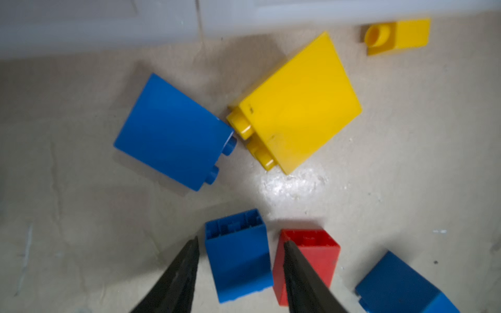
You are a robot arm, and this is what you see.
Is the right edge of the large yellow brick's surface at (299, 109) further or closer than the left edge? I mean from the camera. further
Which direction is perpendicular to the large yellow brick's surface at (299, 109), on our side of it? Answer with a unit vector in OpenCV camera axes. x=0.23, y=0.25, z=-0.94
